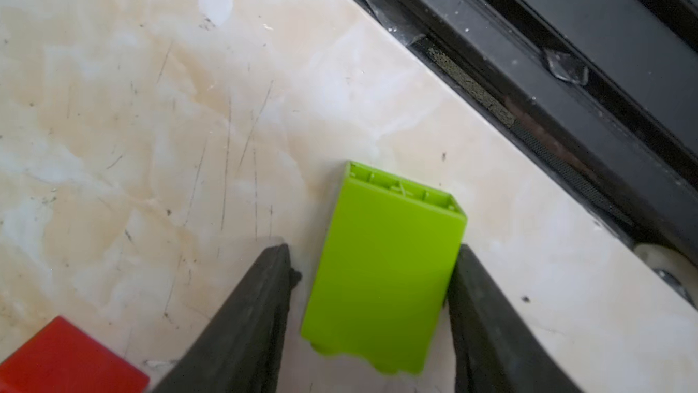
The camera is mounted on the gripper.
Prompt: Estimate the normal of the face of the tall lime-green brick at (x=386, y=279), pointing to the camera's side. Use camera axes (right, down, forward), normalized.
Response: (-0.01, 0.34, -0.94)

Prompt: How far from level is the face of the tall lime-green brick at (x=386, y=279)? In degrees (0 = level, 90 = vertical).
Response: 1 degree

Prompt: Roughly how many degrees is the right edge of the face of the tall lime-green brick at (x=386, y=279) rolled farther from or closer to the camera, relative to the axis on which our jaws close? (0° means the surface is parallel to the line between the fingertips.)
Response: Farther by 1 degree

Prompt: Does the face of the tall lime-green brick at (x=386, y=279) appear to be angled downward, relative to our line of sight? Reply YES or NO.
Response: YES

